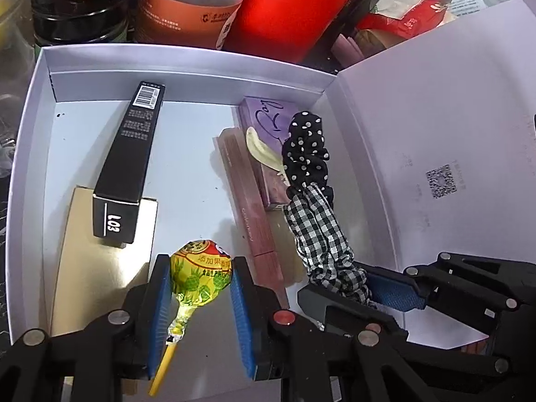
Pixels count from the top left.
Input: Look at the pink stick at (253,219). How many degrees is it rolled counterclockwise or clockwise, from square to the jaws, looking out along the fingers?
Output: 16° counterclockwise
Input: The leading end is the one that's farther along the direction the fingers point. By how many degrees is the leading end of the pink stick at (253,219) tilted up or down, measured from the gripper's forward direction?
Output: 55° up
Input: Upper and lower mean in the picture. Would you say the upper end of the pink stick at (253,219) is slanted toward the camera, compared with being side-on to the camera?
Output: No
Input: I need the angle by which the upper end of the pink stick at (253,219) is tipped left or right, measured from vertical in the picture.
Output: 16° left
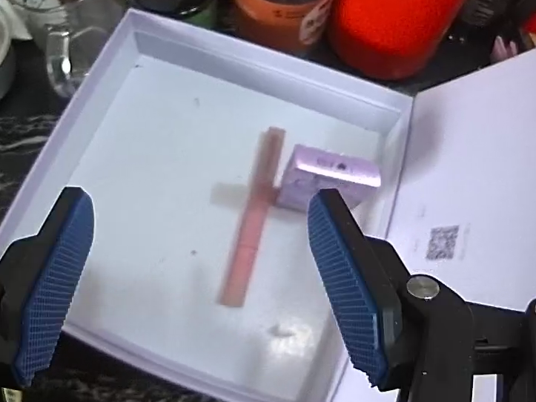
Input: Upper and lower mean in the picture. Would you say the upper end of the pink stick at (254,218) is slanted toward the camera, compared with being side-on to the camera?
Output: No
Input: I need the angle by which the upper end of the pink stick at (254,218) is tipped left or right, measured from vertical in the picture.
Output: 14° right
